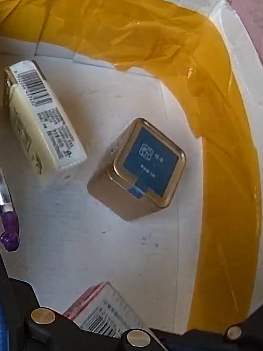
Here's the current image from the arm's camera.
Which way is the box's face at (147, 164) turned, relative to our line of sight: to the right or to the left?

right

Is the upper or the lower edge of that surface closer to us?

lower

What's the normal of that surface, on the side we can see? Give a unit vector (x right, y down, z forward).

x=0.47, y=-0.28, z=-0.84

